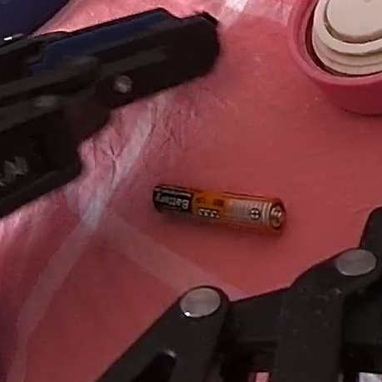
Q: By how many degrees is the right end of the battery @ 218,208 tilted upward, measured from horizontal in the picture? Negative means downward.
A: -11
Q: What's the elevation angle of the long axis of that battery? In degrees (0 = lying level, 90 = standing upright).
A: 2°
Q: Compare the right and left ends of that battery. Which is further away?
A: The left end
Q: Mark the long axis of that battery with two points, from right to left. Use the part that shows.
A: 284,219 and 152,194
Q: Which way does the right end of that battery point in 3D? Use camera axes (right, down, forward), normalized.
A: x=0.76, y=0.11, z=-0.65
